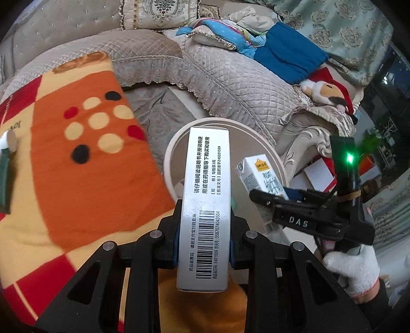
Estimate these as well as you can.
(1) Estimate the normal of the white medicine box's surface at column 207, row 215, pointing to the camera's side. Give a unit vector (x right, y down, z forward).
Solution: (0.02, -0.38, -0.92)
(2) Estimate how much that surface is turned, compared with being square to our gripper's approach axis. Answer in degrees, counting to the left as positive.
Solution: 0
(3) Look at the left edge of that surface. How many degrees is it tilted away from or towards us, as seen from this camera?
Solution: towards by 2°
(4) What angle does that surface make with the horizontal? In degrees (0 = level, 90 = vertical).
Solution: 17°
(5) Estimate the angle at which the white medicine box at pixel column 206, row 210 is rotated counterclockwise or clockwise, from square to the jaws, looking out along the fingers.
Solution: CW by 5°
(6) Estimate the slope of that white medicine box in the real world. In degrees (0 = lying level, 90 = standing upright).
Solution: 10°
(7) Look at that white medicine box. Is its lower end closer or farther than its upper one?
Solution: closer
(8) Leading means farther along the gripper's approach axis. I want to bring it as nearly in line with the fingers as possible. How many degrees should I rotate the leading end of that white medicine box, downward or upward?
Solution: turn it down by 53°
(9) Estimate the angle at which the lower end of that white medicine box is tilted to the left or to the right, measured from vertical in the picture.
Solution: left by 4°
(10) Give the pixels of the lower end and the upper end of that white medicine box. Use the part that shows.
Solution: column 200, row 292 and column 211, row 126
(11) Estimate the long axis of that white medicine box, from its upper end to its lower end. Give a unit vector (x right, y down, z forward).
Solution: (-0.06, 0.92, -0.38)
